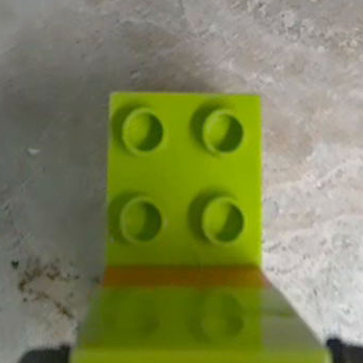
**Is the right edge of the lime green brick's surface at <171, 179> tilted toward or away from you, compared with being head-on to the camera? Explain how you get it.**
Normal (right, down, forward): (-0.25, 0.22, -0.94)
Result: toward me

